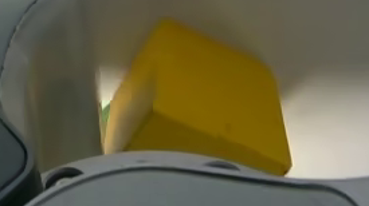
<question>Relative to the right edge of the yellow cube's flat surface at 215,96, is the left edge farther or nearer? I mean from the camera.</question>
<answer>Nearer</answer>
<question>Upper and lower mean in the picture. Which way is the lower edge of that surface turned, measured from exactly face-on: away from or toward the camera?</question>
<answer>Toward</answer>
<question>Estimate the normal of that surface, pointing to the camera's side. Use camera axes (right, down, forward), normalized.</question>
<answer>x=0.52, y=-0.60, z=-0.61</answer>
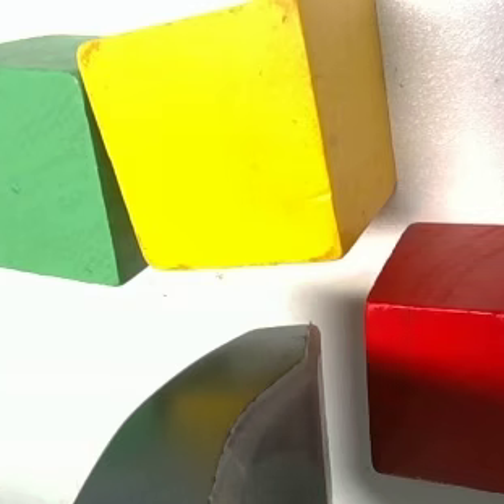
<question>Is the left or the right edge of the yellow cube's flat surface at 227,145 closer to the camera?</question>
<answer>Right</answer>
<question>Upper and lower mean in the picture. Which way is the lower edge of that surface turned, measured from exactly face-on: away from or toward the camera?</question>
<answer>Away</answer>
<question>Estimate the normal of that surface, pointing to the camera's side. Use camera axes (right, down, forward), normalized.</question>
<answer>x=-0.39, y=0.38, z=-0.84</answer>
